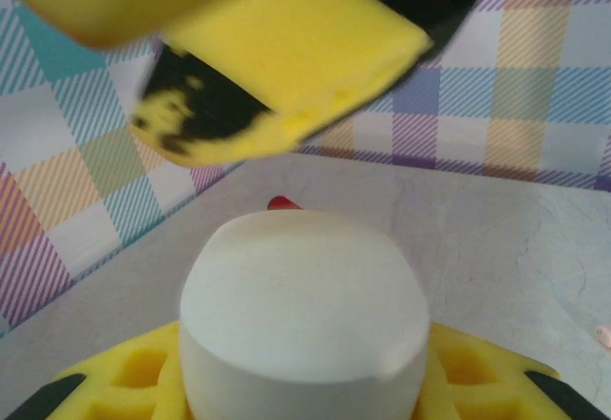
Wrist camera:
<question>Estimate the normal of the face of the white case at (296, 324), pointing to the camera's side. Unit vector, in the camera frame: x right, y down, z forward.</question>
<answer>x=0.01, y=-0.81, z=-0.58</answer>
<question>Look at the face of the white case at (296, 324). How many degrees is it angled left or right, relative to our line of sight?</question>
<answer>0°.</answer>
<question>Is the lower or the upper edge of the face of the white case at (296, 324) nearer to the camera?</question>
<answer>Lower.</answer>
